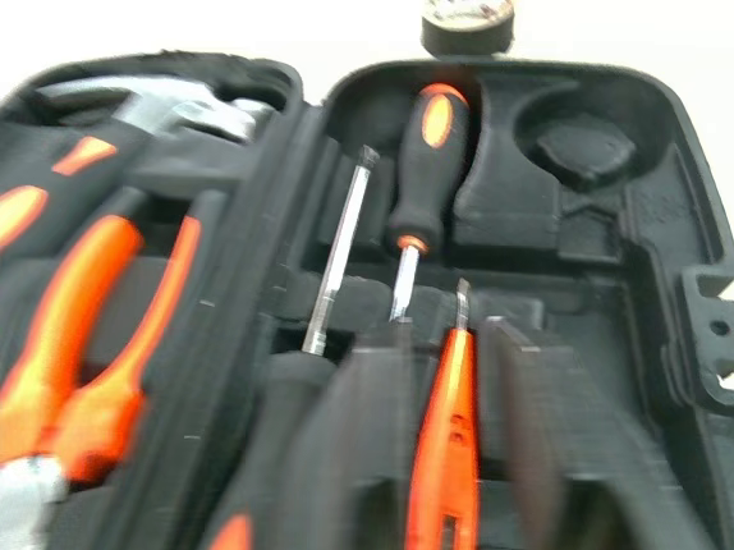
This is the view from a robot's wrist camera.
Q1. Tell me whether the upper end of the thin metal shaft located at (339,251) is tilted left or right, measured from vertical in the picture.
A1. right

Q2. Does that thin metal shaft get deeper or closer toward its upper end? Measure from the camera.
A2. deeper

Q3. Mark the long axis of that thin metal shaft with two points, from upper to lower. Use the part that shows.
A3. (370,147) and (310,353)

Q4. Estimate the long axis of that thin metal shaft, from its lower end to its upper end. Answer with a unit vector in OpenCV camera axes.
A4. (0.18, -0.76, 0.62)

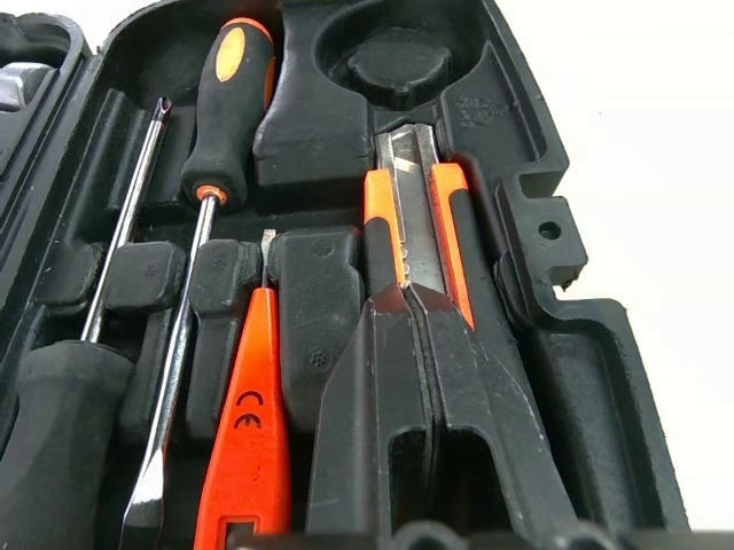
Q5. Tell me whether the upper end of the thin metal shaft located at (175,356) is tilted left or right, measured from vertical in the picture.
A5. right

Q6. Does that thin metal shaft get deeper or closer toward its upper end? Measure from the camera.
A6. deeper

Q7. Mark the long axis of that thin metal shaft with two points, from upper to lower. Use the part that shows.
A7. (207,193) and (138,546)

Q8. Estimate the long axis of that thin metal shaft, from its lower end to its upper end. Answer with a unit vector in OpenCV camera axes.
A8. (-0.03, -0.85, 0.52)

